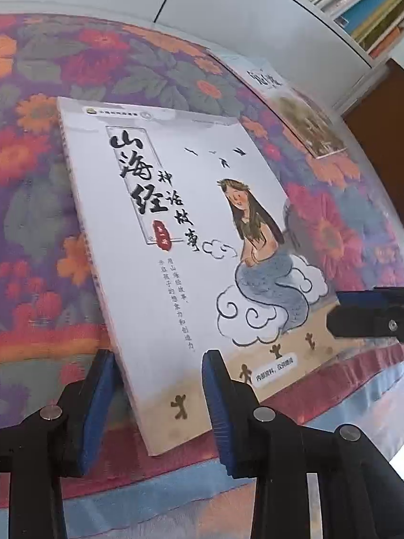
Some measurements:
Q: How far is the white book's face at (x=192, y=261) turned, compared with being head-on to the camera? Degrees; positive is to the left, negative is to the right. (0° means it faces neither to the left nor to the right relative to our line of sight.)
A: -31
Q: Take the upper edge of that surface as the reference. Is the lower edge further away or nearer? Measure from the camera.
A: Nearer.
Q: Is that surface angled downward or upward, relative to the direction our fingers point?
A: Up.
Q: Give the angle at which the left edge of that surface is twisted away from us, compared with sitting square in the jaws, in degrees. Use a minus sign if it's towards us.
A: -20
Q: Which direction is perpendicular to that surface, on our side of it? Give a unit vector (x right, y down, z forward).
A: (0.49, -0.41, -0.77)
